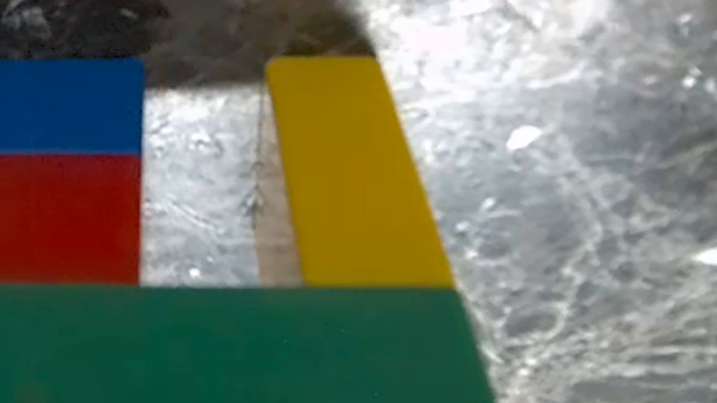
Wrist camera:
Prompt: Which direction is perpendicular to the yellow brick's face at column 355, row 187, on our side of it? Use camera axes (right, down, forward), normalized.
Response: (0.12, -0.74, -0.66)

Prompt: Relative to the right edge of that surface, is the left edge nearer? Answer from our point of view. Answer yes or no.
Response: yes

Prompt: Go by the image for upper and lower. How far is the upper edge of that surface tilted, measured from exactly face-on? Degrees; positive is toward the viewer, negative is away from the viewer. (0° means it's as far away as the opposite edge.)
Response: -49

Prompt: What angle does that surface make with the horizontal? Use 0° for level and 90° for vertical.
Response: 90°

